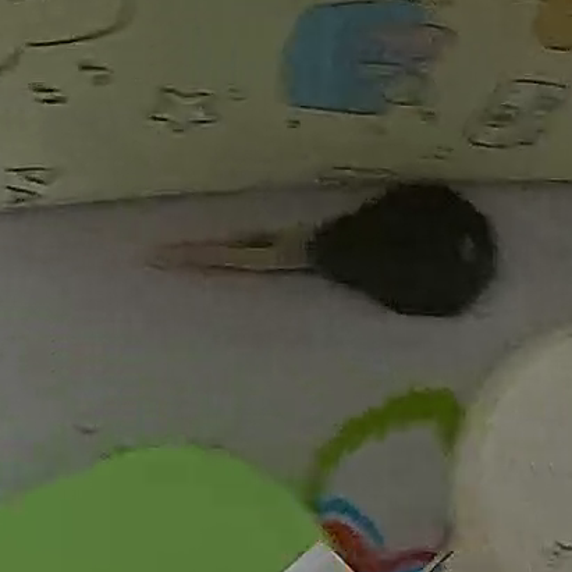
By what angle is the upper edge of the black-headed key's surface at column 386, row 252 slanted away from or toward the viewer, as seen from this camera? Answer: Away from the viewer by 25 degrees.
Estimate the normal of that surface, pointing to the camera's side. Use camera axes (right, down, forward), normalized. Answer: [0.01, -0.38, -0.92]
